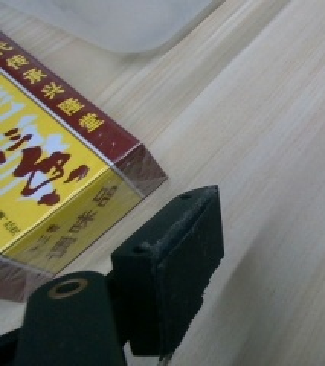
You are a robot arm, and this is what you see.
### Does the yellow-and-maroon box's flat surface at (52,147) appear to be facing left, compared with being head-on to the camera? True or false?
true

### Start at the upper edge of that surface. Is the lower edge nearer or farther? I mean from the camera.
nearer

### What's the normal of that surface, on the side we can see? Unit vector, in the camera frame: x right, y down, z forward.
[-0.36, -0.45, -0.82]

